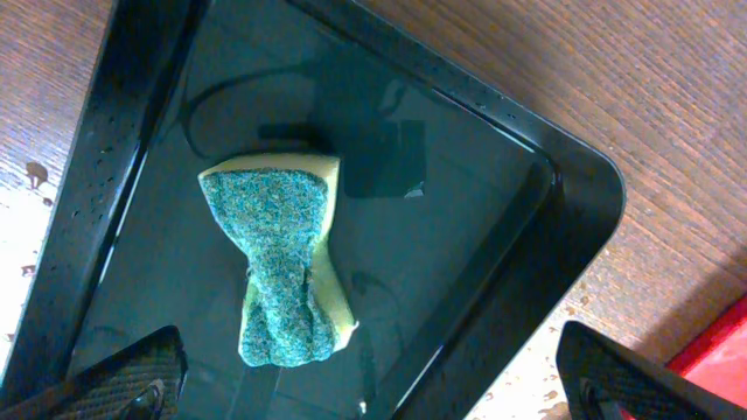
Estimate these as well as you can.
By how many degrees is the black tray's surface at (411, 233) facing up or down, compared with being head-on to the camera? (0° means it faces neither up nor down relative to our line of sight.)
Down by 24°.
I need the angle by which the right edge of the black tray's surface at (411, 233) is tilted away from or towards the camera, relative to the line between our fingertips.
Away by 5°.
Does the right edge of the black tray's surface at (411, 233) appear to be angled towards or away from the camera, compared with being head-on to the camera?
Away.
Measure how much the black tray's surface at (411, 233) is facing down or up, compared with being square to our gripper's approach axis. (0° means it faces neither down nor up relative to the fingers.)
Up by 6°.
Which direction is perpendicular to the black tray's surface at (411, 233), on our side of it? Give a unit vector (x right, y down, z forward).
x=0.07, y=0.34, z=-0.94
